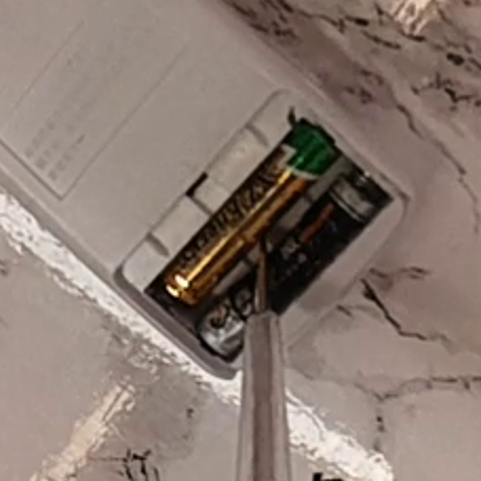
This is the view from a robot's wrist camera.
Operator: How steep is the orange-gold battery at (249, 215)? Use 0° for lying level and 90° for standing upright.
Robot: 1 degree
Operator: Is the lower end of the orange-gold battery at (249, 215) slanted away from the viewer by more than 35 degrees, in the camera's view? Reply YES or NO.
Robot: NO
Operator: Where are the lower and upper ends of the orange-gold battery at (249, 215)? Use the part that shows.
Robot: (170, 295) and (327, 135)
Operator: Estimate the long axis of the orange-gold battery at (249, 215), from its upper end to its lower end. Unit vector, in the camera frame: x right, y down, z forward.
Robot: (-0.68, 0.68, 0.27)
